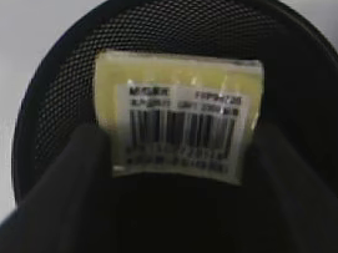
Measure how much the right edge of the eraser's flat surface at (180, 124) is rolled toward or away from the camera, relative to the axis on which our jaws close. 8° toward
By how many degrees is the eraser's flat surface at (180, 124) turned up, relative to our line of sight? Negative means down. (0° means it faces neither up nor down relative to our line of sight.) -25
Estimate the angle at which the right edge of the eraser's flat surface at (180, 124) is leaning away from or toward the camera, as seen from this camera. 7° toward
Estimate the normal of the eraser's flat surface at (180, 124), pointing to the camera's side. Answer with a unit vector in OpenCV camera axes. x=-0.14, y=0.42, z=-0.90
